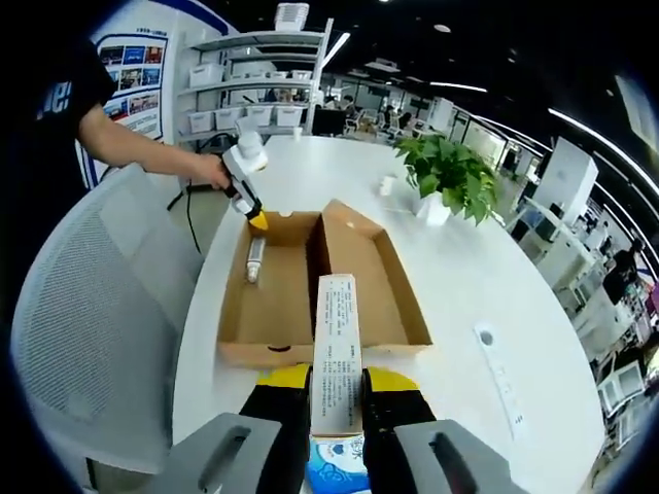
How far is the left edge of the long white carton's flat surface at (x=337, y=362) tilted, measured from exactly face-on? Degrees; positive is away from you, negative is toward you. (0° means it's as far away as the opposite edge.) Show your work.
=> Normal (right, down, forward): [0.01, -0.81, -0.59]
Result: -2
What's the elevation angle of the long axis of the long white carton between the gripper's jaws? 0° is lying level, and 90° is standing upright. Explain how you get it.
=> Ends: upper (x=339, y=275); lower (x=335, y=436)
Axis, lower to upper (right, down, forward): [0.05, -0.59, 0.81]
Up: [0.14, -0.76, -0.63]
Result: 3 degrees
